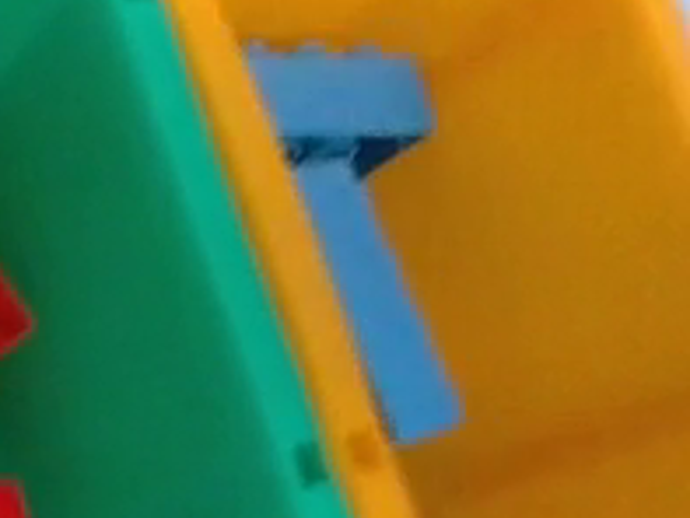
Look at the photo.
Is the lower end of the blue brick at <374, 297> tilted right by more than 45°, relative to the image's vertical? No.
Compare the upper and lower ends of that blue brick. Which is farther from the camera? The upper end.
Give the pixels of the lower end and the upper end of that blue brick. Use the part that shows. <430, 437> and <318, 158>
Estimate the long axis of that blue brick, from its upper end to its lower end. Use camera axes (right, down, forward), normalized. (0.37, 0.91, -0.19)
